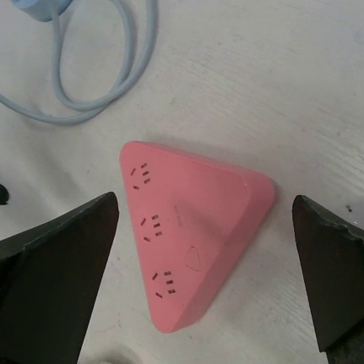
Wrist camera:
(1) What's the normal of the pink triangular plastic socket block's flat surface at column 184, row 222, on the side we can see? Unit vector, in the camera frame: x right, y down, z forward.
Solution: (-0.69, -0.03, -0.72)
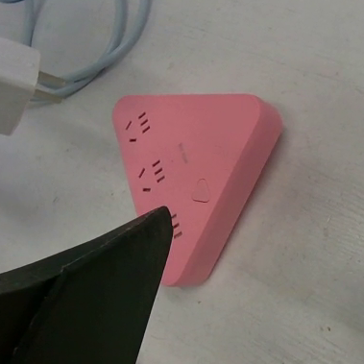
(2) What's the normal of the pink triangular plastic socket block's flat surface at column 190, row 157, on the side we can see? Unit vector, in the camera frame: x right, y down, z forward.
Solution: (-0.65, -0.17, -0.74)
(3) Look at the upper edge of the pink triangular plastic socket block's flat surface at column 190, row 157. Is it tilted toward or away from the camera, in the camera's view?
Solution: Away from the camera.
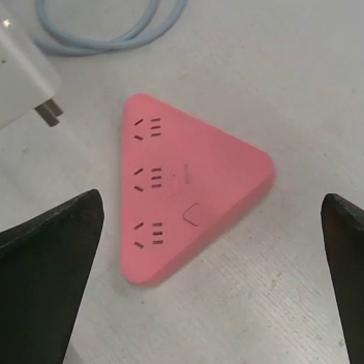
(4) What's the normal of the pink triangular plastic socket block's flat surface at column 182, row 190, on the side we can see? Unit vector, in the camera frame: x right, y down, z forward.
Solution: (-0.27, -0.28, -0.92)
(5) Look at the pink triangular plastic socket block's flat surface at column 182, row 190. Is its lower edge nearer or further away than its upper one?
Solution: Nearer.
